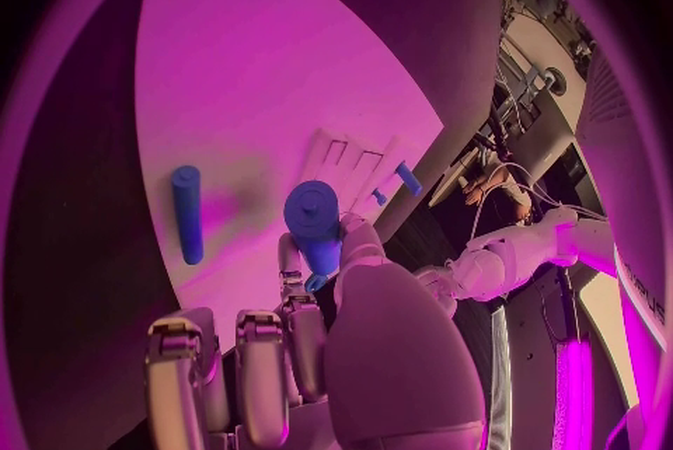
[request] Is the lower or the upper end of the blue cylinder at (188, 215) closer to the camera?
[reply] Upper.
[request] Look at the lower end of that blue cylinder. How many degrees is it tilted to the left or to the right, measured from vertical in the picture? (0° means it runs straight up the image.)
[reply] 6° right.
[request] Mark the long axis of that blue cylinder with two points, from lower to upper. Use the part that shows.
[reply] (194, 264) and (184, 166)
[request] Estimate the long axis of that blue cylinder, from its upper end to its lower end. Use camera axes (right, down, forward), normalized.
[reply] [-0.44, 0.71, 0.55]
